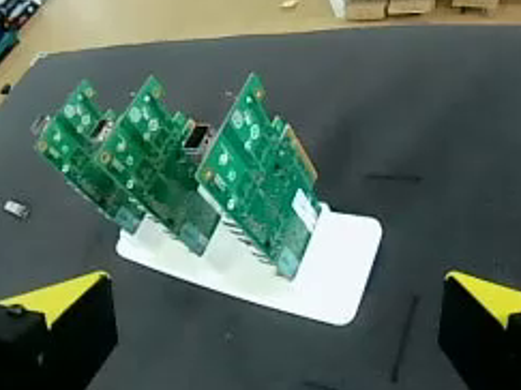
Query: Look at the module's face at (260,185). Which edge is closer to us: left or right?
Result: left
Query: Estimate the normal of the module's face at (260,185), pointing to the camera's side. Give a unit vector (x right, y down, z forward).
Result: (0.83, 0.13, -0.54)
